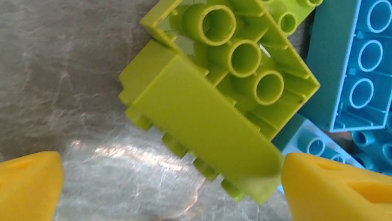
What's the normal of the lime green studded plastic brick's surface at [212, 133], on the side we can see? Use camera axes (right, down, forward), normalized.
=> [0.34, 0.40, -0.85]
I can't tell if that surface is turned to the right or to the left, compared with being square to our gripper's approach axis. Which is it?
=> right
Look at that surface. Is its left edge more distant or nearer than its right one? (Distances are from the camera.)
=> nearer
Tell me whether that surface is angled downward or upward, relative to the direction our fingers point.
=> up
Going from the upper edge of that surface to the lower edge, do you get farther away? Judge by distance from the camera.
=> yes
